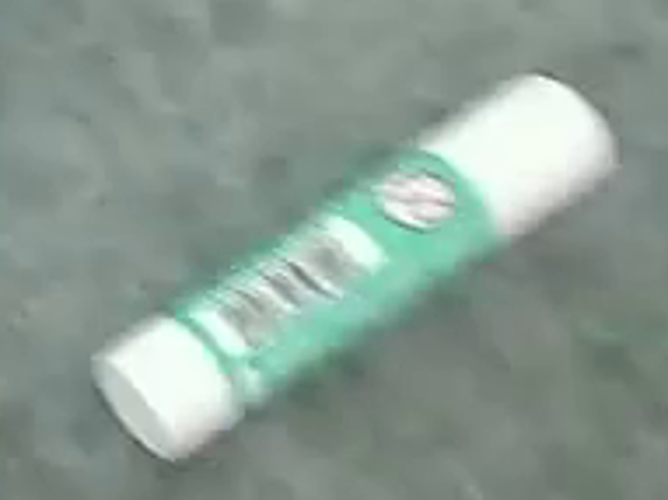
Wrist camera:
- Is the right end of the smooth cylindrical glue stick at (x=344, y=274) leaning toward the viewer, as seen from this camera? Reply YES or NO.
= NO
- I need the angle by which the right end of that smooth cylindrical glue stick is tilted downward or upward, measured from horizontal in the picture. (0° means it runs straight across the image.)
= Upward by 34°
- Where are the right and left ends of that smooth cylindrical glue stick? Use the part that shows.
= (x=591, y=104) and (x=123, y=424)
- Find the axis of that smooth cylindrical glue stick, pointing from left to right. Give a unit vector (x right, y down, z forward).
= [0.73, -0.53, 0.42]
